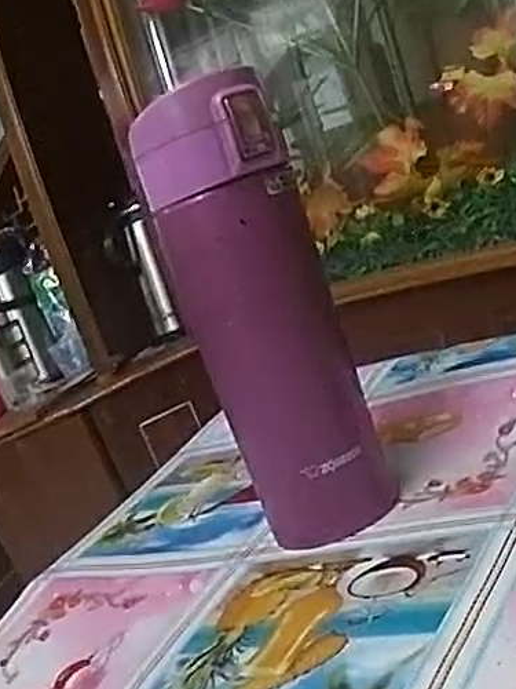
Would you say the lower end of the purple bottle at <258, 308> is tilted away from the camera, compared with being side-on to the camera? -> Yes.
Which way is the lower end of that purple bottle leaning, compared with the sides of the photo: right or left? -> Right.
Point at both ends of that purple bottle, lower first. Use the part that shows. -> <347, 536> and <180, 84>
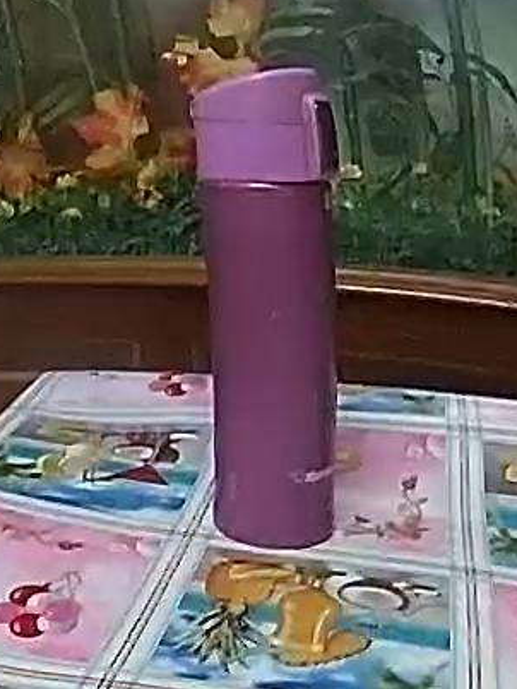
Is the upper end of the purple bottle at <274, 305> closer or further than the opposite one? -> Closer.
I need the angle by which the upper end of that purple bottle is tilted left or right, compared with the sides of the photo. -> Left by 1 degree.
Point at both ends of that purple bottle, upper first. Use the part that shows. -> <259, 66> and <269, 546>
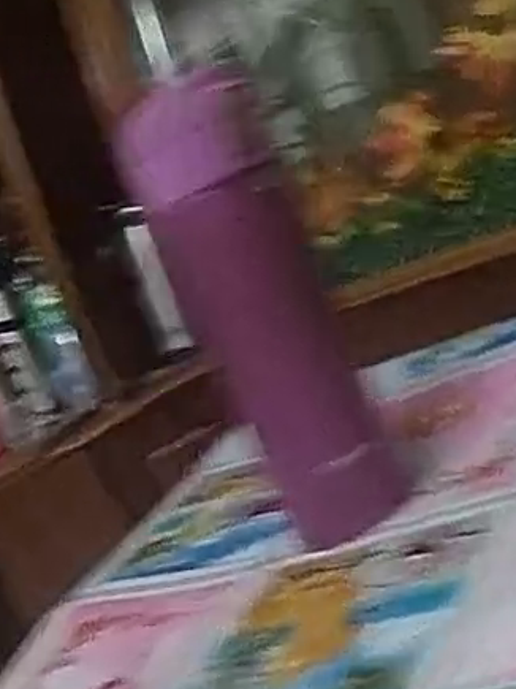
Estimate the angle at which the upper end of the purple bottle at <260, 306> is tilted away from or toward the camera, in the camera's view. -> Toward the camera by 8 degrees.
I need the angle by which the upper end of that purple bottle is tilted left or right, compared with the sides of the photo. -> Left by 24 degrees.
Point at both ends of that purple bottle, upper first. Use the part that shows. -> <170, 80> and <366, 531>
